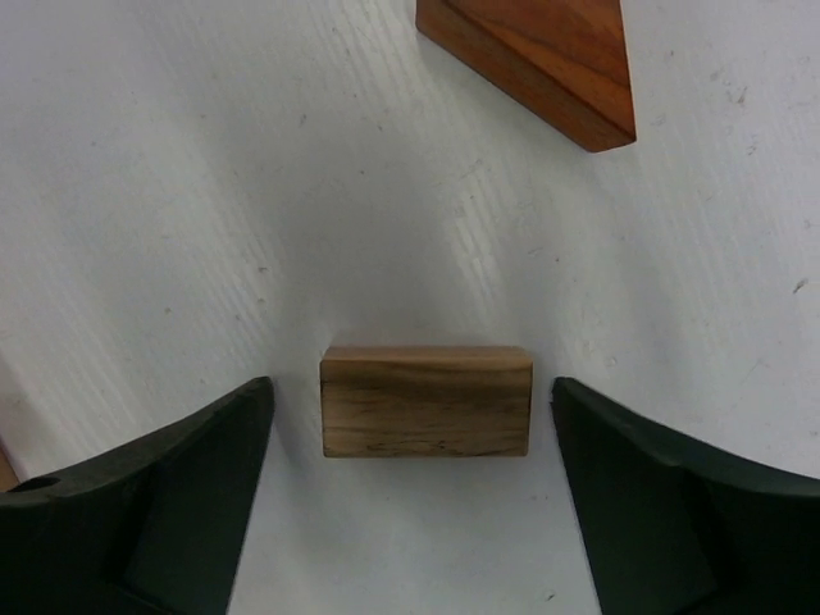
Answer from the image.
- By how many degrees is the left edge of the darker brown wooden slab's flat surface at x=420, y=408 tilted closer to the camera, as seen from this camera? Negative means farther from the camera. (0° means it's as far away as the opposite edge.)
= 1
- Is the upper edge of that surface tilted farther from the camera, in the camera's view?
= no
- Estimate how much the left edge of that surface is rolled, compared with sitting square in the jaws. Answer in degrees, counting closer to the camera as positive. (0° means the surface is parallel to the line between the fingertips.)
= 1
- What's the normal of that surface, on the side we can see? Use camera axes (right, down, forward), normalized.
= (0.00, 0.17, -0.99)
